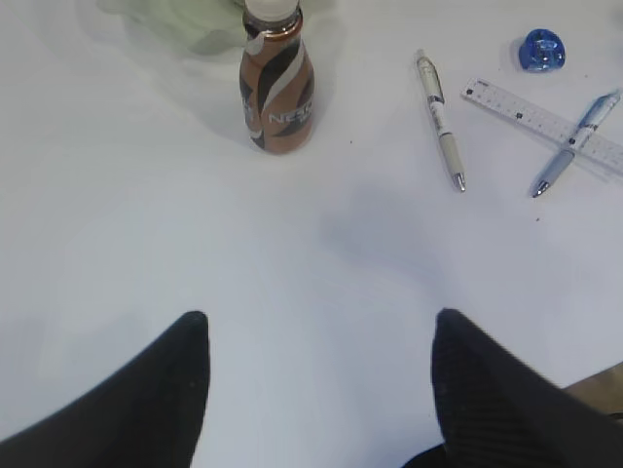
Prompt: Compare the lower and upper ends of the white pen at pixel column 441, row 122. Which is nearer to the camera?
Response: the lower end

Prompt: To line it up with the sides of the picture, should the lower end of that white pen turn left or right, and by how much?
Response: turn it left by 16°

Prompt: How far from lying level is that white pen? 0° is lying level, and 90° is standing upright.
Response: 0°

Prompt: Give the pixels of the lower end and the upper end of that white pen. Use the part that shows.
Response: column 461, row 192 and column 421, row 49

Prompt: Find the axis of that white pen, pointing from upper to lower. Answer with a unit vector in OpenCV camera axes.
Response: [0.15, 0.94, -0.31]

